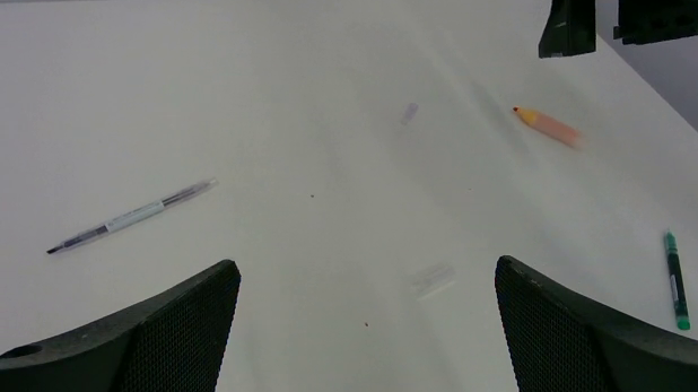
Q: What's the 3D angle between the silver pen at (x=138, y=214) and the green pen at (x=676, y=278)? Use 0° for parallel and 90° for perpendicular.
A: 33 degrees.
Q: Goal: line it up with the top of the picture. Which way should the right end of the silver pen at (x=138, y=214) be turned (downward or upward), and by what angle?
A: Turn it down by 23 degrees.
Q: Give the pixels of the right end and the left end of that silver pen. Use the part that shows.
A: (x=216, y=180) and (x=48, y=253)
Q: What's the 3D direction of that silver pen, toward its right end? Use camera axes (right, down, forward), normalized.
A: [0.77, -0.41, 0.48]
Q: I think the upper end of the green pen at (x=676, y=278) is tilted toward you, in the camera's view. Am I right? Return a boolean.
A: False
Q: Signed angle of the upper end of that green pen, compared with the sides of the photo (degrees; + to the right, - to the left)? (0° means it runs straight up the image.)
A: -9
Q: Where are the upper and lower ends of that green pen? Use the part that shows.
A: (x=668, y=229) and (x=684, y=329)
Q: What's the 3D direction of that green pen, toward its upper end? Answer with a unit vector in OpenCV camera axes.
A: [0.32, -0.71, 0.62]
